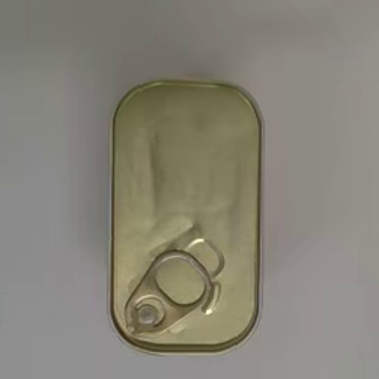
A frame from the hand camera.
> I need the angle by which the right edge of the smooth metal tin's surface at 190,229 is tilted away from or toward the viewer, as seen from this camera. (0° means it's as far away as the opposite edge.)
2° away
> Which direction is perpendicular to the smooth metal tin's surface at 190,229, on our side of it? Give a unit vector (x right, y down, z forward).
(0.04, -0.02, -1.00)
